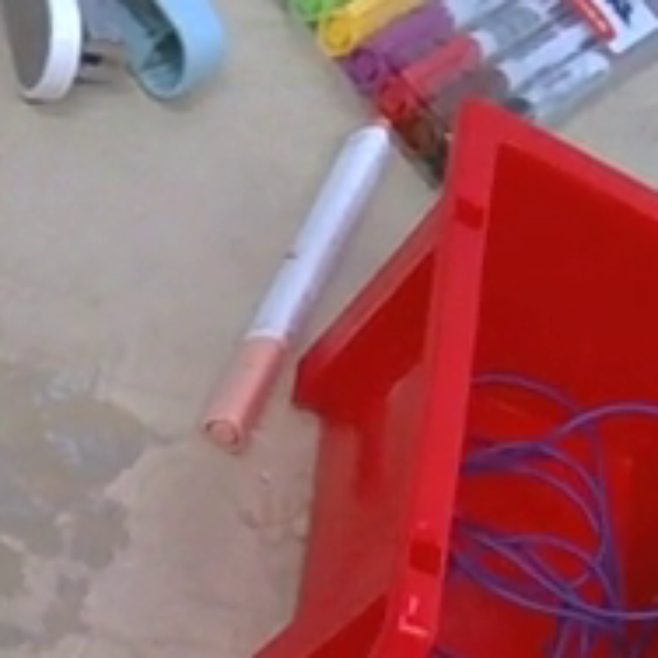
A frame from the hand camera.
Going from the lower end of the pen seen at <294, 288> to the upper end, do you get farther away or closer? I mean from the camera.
farther away
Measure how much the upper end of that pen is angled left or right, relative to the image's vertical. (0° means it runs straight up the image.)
28° right
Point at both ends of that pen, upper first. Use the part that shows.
<382, 123> and <213, 441>
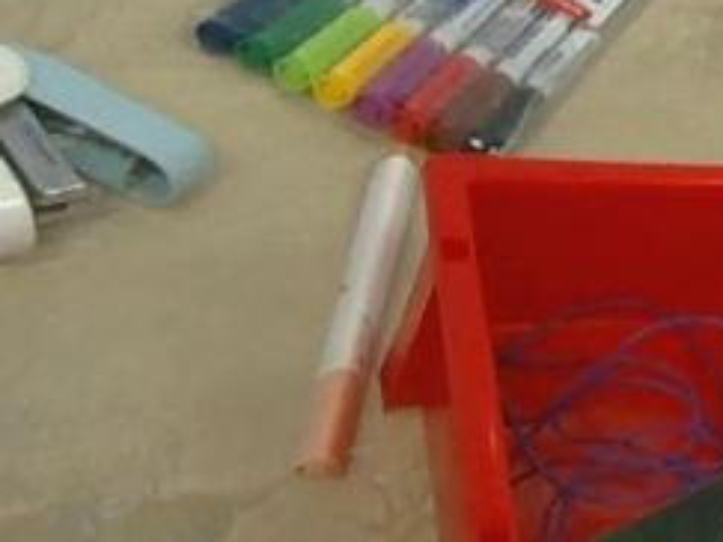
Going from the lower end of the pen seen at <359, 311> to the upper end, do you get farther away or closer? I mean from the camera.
farther away
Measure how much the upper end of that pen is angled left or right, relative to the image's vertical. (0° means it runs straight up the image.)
14° right
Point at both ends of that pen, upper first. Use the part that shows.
<398, 155> and <318, 475>
